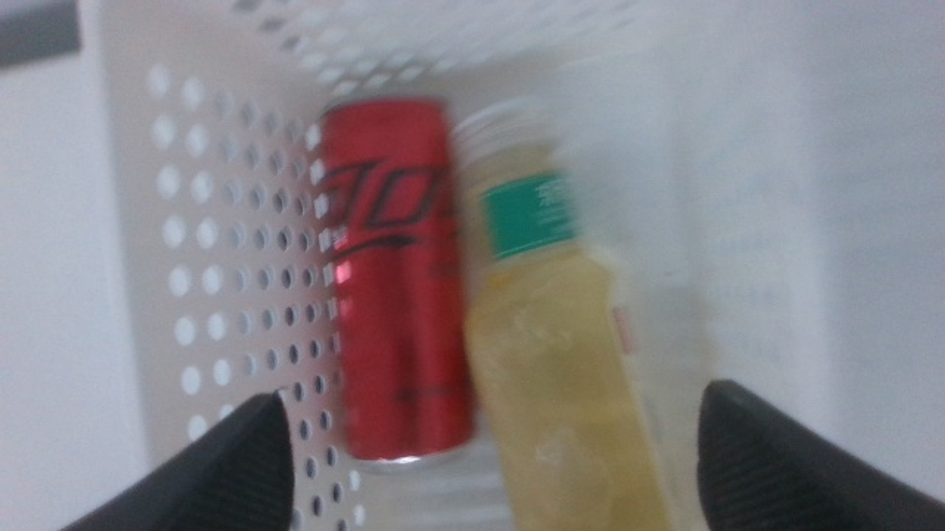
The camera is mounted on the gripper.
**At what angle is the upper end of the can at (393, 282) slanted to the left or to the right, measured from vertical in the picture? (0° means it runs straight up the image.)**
left by 5°

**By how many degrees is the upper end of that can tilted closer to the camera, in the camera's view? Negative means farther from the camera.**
0

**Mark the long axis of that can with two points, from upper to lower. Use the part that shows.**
(377, 98) and (409, 467)

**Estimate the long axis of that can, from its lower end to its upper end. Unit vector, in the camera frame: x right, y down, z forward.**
[-0.09, -1.00, 0.01]

